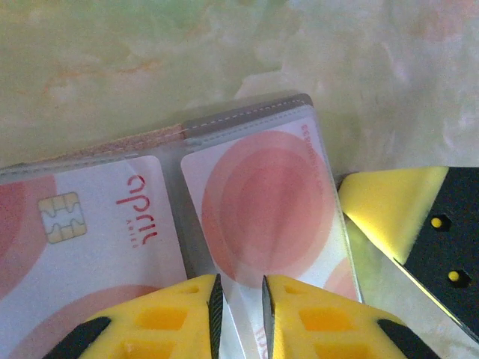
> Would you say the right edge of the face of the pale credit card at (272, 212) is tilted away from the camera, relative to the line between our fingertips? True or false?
true
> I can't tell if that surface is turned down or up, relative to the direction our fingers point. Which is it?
up
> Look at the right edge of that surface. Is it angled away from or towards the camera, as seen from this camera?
away from the camera
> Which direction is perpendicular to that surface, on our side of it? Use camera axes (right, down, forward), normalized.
(0.45, 0.02, -0.89)
